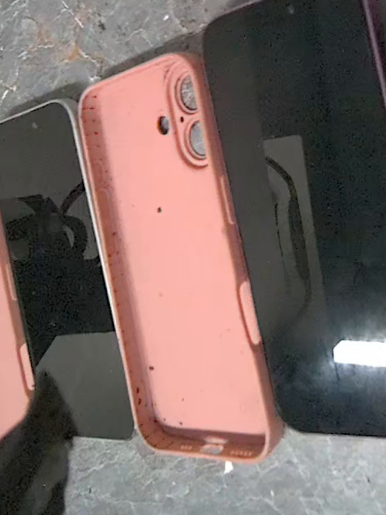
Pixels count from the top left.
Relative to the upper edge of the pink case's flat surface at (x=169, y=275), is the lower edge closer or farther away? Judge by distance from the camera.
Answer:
farther away
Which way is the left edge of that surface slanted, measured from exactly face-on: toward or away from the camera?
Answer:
away
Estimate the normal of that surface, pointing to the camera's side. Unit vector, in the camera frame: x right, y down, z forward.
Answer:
x=-0.65, y=0.24, z=-0.72
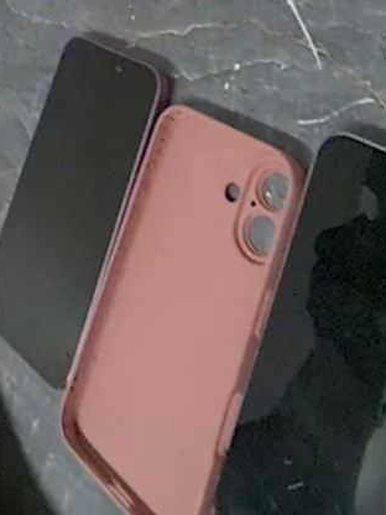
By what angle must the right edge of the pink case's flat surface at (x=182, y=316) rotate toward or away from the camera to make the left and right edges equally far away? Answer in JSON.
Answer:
{"turn": "away", "degrees": 36}
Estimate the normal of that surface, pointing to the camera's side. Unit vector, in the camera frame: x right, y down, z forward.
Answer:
x=-0.57, y=-0.16, z=-0.81
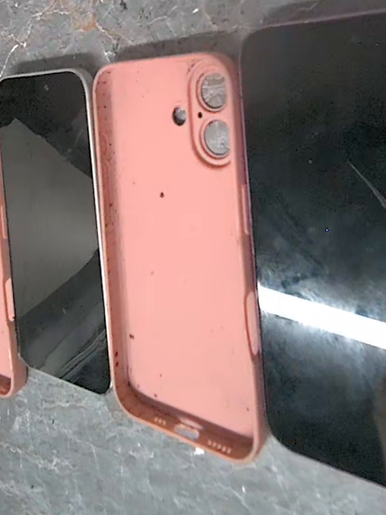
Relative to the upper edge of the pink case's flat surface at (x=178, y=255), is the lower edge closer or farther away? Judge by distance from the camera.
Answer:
farther away
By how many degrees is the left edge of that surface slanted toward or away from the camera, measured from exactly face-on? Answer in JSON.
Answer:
{"direction": "away", "degrees": 35}
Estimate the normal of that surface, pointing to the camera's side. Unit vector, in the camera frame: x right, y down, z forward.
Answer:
x=-0.53, y=0.29, z=-0.80
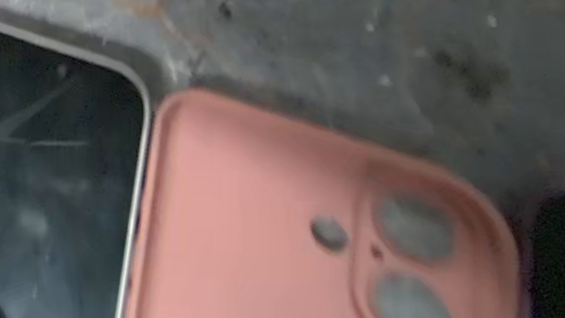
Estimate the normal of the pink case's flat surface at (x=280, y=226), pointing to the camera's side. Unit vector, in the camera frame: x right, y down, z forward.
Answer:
x=0.01, y=0.05, z=-1.00
